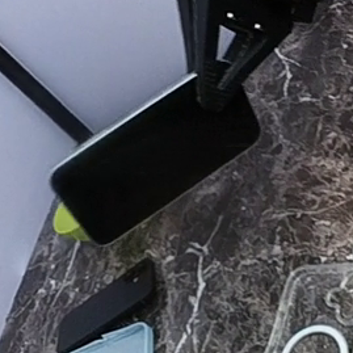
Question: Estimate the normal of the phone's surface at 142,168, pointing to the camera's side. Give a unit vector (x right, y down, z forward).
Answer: [0.32, -0.11, -0.94]

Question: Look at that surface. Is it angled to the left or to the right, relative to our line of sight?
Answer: to the right

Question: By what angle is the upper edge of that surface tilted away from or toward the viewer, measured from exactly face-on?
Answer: 8° away from the viewer

